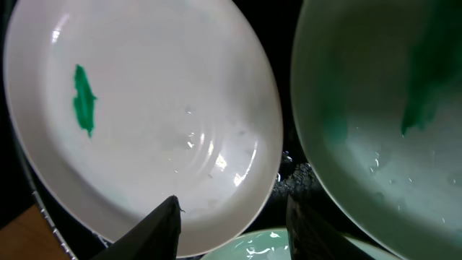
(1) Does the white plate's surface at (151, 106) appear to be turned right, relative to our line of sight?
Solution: no
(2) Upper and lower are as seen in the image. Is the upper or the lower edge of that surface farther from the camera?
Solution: lower
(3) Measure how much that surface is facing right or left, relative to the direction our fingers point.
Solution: left by 17 deg
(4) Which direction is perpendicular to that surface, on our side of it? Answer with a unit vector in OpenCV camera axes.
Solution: (-0.29, 0.28, -0.91)
